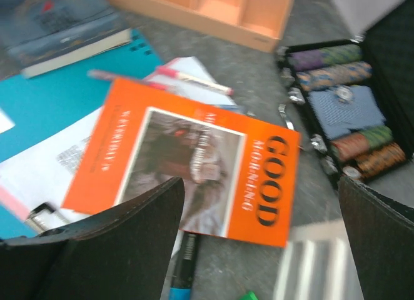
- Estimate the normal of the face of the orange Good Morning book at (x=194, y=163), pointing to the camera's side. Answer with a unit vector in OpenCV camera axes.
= x=0.15, y=-0.29, z=-0.94
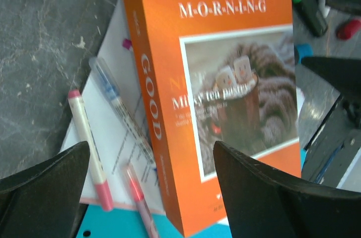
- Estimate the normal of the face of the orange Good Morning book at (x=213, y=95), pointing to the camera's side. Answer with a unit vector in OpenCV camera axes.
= x=0.50, y=0.11, z=-0.86
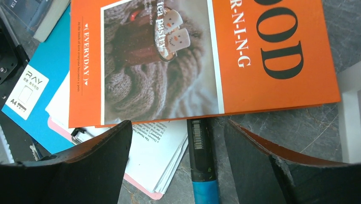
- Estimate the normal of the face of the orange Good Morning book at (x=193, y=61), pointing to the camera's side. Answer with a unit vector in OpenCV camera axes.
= x=-0.33, y=-0.12, z=-0.94
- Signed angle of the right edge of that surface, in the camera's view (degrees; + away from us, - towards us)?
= -16
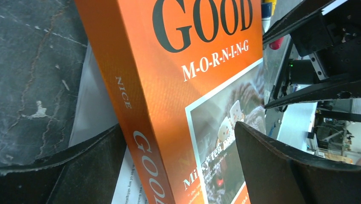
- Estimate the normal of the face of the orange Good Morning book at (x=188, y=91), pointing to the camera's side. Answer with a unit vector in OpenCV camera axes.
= x=0.73, y=0.10, z=-0.68
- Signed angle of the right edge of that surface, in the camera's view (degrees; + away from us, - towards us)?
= 50
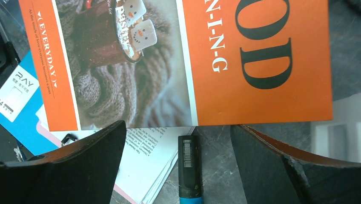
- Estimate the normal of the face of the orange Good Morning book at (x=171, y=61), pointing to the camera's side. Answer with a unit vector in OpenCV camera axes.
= x=-0.37, y=0.16, z=-0.92
